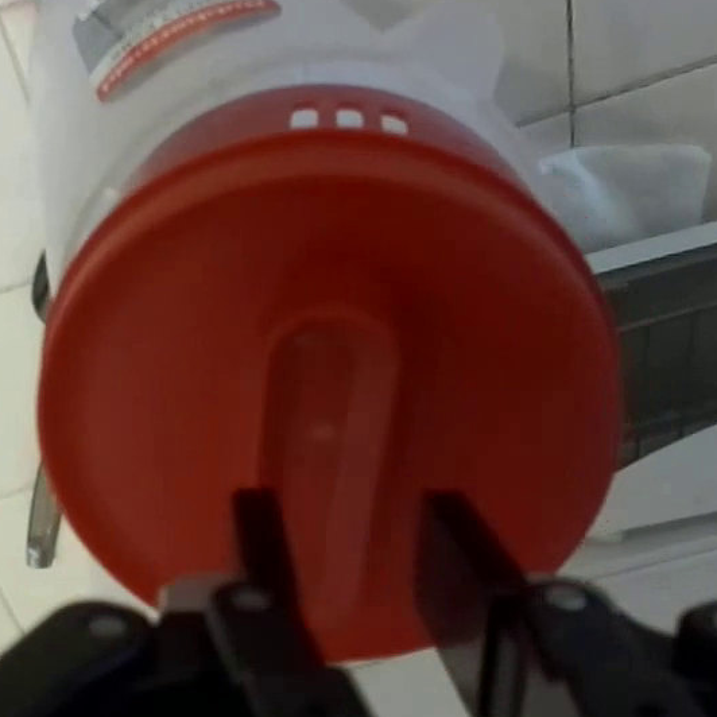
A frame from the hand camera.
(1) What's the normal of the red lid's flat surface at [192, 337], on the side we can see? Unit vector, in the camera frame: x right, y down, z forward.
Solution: (0.12, 0.42, -0.90)
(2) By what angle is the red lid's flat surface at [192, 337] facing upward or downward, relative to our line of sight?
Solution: down by 24 degrees
